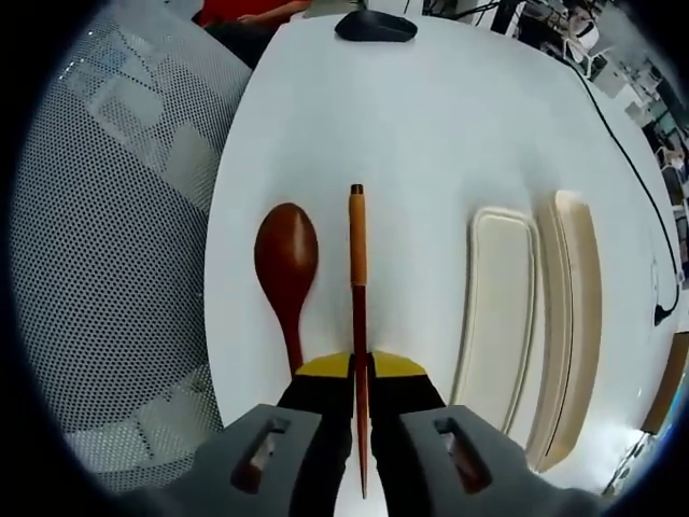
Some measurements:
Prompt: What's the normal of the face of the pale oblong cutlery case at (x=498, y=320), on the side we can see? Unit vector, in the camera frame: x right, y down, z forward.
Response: [-0.10, -0.17, -0.98]

